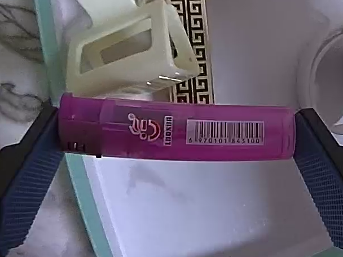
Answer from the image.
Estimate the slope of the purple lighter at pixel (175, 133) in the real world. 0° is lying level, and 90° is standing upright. 3 degrees.
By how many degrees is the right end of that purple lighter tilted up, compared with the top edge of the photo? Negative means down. -2
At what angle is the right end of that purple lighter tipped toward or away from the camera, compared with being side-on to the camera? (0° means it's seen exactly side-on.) Away by 4 degrees.
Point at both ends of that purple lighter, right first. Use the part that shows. (295, 133) and (56, 123)
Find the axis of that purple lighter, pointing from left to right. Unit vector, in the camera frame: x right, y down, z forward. [1.00, 0.05, 0.04]
